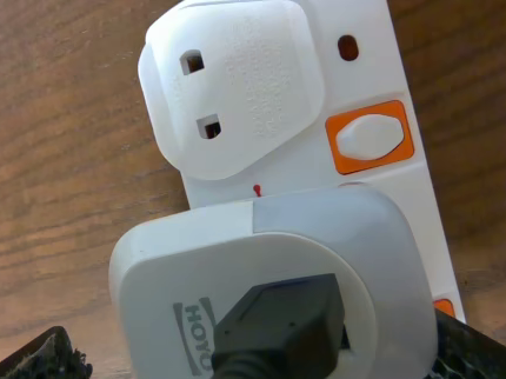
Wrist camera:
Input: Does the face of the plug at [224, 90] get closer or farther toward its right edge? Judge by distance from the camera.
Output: Closer
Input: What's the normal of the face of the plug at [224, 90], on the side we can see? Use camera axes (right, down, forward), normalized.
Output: [-0.15, 0.06, -0.99]
